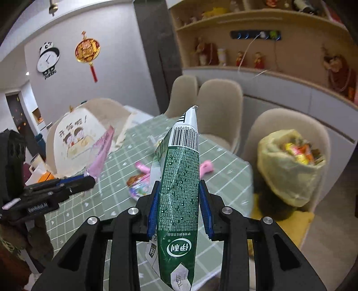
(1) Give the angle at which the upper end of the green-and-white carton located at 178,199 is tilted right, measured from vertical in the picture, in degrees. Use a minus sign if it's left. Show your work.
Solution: Ends: upper 183,105; lower 173,290
Result: 3
